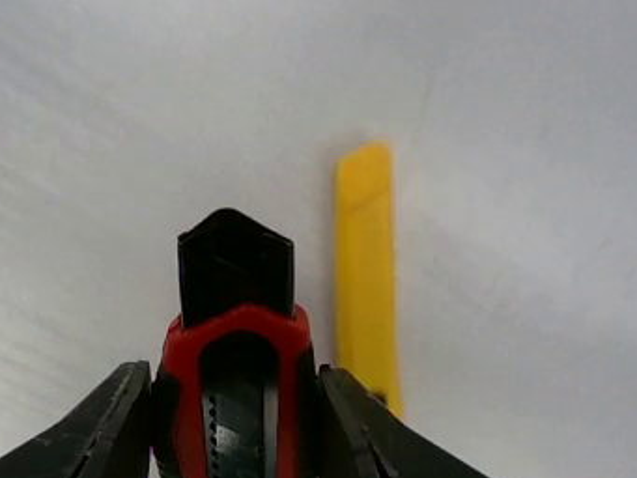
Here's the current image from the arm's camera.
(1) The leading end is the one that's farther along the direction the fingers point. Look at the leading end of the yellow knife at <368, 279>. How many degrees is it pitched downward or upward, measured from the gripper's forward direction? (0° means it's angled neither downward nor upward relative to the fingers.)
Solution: 60 degrees upward
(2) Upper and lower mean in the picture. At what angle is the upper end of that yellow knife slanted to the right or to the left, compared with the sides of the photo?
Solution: 2 degrees to the left
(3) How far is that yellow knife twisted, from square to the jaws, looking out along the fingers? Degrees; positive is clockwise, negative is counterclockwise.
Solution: -6
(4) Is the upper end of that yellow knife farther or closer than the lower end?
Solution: closer
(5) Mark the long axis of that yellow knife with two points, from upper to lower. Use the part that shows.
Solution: <363, 141> and <374, 417>
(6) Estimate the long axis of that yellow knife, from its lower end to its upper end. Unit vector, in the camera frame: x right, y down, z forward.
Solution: (-0.06, -0.96, -0.28)
